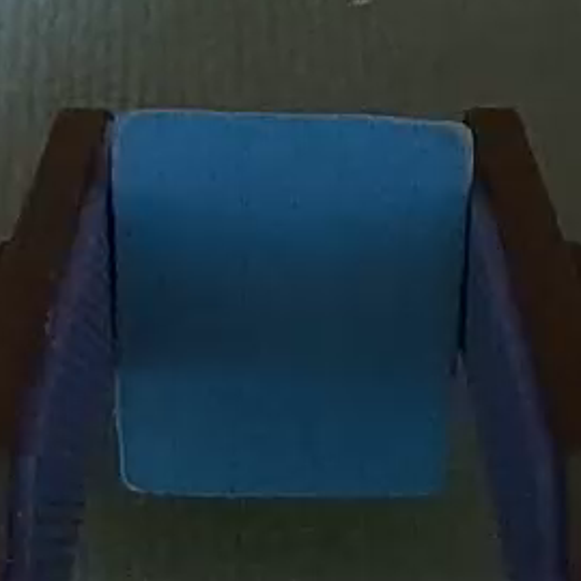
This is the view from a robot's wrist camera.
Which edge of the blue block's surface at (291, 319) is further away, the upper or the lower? lower
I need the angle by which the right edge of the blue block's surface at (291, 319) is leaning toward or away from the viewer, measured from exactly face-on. toward by 1 deg
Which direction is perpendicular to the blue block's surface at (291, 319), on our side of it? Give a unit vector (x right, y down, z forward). x=-0.01, y=0.52, z=-0.85
